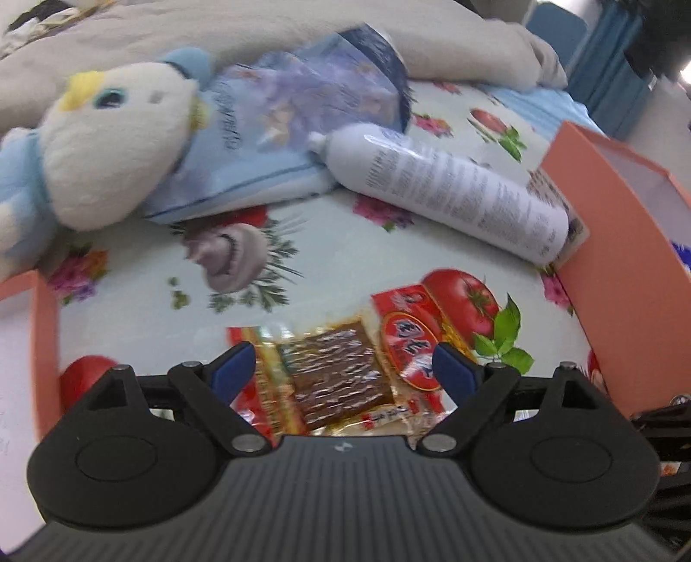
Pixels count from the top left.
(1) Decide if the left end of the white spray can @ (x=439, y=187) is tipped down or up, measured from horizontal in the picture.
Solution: up
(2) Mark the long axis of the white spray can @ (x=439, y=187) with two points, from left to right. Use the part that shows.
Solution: (x=307, y=139) and (x=563, y=247)
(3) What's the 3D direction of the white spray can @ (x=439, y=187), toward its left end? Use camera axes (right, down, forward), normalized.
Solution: (-0.93, -0.36, 0.02)
